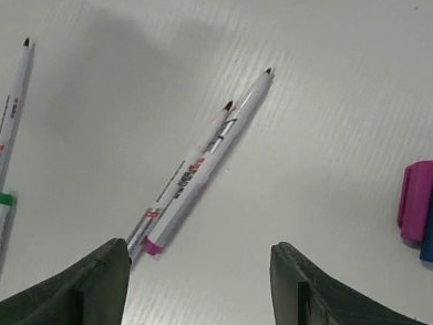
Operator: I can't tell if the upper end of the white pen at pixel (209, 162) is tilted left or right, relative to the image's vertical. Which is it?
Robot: right
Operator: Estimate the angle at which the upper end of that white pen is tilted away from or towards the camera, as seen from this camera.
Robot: away by 2°
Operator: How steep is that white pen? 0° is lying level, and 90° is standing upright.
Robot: 2°
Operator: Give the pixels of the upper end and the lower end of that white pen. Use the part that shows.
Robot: (271, 68) and (148, 253)
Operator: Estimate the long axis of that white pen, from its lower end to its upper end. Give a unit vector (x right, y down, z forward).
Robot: (0.56, -0.83, 0.04)
